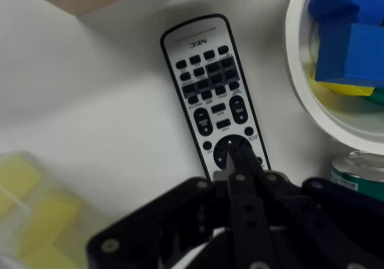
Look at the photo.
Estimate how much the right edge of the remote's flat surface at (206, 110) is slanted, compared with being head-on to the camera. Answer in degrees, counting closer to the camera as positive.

-7

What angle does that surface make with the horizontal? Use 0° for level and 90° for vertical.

2°.

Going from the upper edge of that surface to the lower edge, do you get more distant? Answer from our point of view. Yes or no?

Yes.

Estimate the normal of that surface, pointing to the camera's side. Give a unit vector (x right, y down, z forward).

[0.06, 0.25, -0.97]

